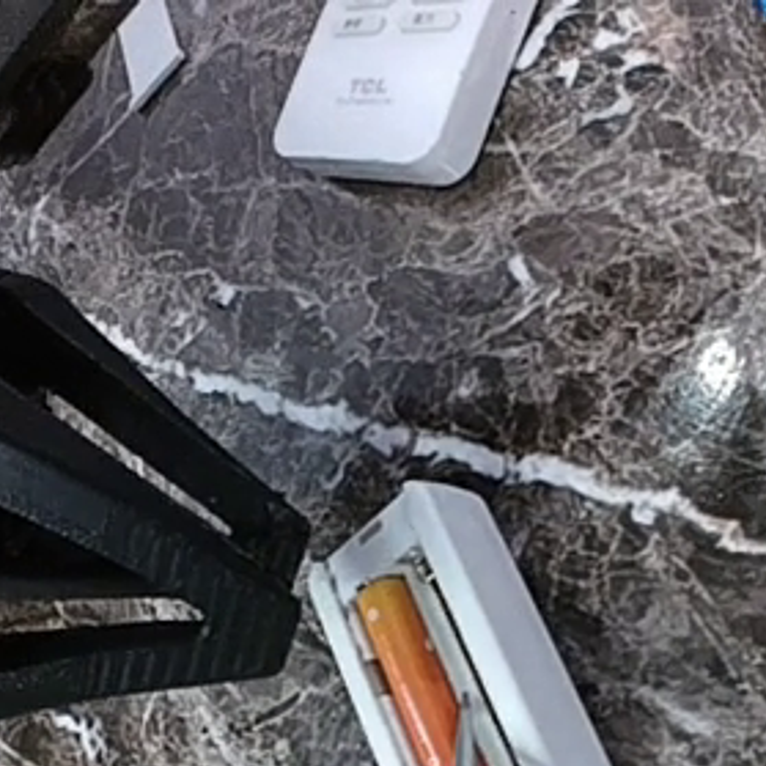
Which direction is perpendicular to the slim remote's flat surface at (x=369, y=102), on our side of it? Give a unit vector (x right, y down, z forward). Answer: x=-0.63, y=-0.23, z=-0.74
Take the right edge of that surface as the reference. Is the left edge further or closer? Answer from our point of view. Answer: Further.
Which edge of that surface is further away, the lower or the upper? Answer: Upper.
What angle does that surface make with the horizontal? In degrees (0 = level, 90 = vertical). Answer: 1 deg.
